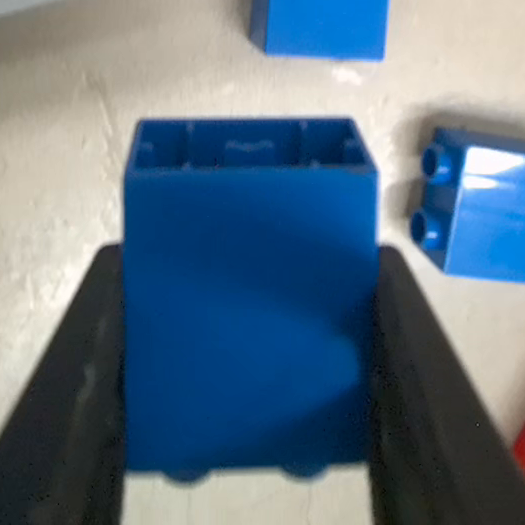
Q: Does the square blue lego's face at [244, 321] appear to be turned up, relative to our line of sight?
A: nope
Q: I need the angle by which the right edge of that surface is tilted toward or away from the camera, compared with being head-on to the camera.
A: away by 2 deg
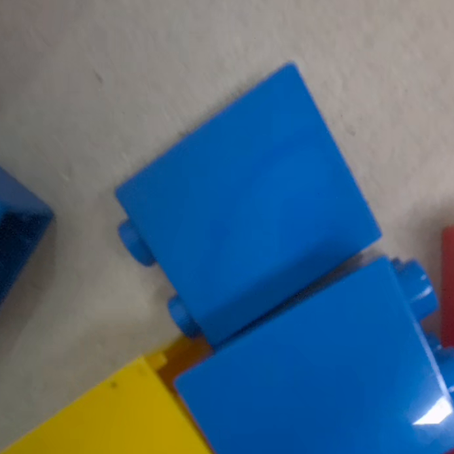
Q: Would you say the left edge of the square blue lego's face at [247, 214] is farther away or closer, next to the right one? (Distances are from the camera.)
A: farther away
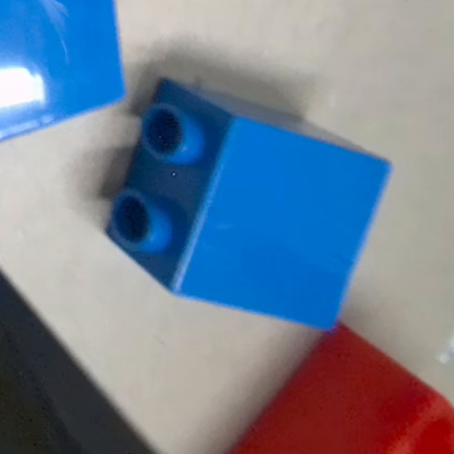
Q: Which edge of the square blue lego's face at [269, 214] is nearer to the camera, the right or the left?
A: left
